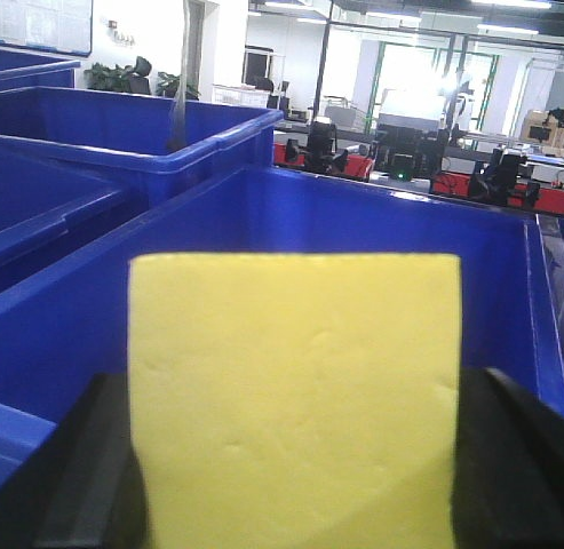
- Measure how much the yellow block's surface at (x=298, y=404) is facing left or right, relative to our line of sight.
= Right by 2°
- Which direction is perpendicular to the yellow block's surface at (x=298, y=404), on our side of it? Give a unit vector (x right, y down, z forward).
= x=0.01, y=0.04, z=-1.00
